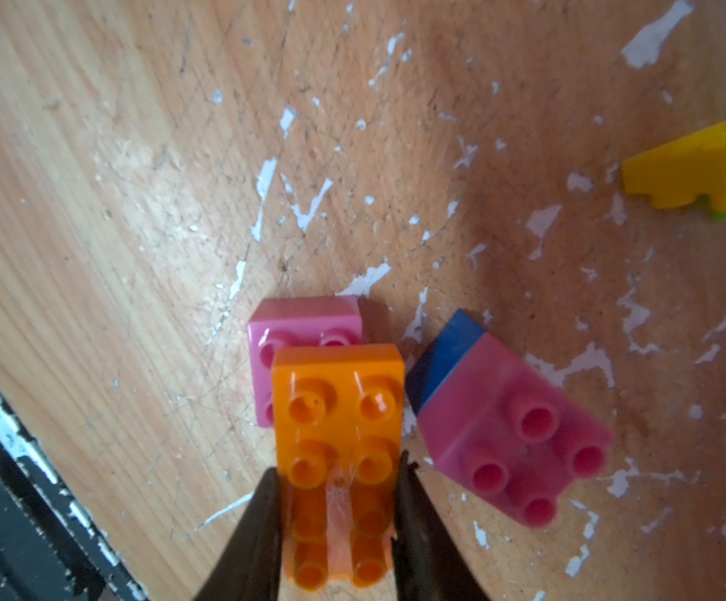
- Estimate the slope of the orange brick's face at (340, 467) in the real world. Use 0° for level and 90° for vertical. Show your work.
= Normal (right, down, forward): (0.08, 0.18, -0.98)
Up: (0.09, 0.28, -0.96)
Result: 6°.
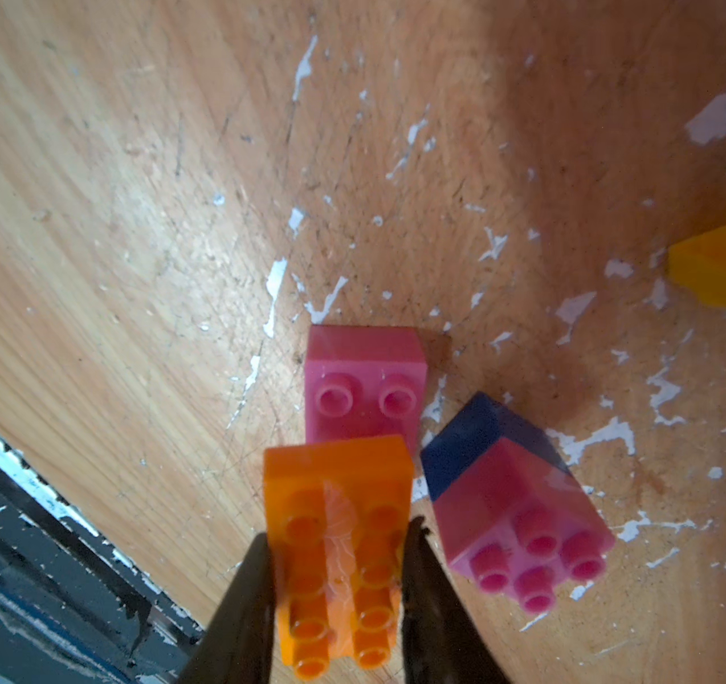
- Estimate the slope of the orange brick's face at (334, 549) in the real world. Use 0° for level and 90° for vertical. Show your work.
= Normal (right, down, forward): (0.12, 0.33, -0.94)
Up: (0.06, 0.48, -0.87)
Result: 10°.
